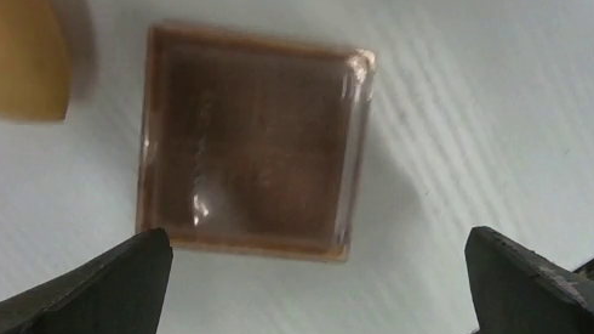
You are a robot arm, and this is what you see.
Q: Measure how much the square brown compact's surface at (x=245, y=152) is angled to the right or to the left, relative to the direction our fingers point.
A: 5° right
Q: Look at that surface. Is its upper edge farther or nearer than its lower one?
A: nearer
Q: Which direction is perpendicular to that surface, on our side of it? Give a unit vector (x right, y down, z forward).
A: (0.02, 0.17, -0.98)
